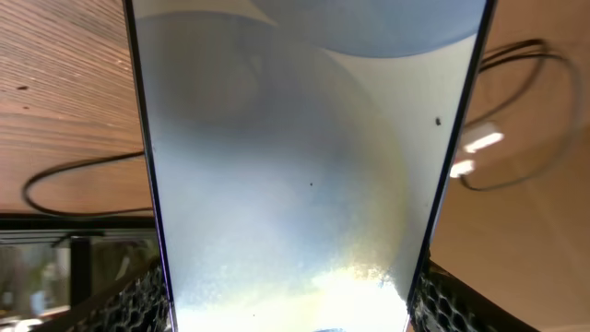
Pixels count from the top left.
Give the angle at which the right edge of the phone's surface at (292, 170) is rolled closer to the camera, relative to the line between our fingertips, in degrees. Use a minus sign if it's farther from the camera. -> 0
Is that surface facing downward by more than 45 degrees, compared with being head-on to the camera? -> No
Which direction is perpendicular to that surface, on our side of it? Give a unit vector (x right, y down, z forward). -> [-0.01, 0.37, -0.93]
